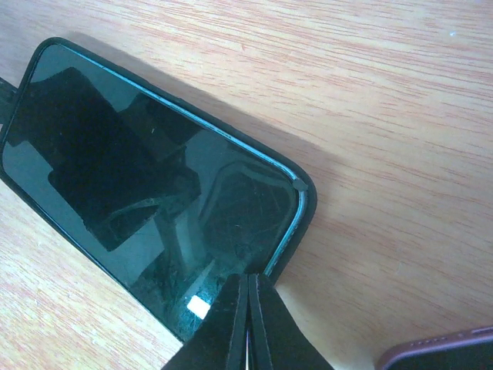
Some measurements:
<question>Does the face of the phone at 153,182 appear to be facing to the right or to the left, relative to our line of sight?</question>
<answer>to the left</answer>
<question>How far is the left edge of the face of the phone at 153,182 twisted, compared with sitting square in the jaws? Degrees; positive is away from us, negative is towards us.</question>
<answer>20</answer>
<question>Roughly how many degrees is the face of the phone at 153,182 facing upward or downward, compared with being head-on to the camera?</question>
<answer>upward by 1°</answer>
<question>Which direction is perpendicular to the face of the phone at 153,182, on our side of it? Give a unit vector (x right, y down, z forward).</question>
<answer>[-0.35, -0.01, -0.94]</answer>
